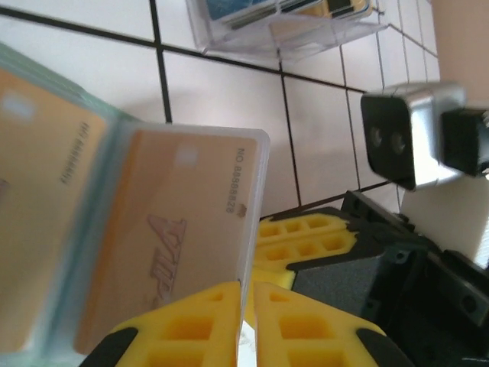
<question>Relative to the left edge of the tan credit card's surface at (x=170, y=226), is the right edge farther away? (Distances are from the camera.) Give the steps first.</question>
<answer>Normal (right, down, forward): x=-0.37, y=-0.24, z=-0.90
Result: No.</answer>
